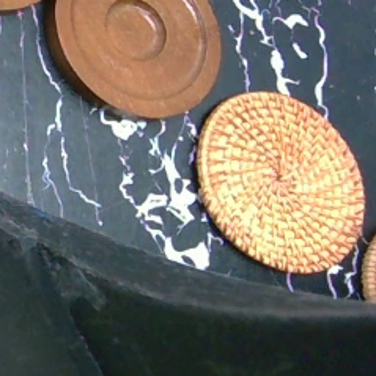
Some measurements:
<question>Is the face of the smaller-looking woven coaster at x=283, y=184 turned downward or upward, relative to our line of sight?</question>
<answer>up</answer>
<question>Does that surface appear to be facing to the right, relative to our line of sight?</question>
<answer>yes</answer>
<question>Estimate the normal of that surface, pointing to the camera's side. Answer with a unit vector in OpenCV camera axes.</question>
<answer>x=0.67, y=-0.13, z=-0.73</answer>
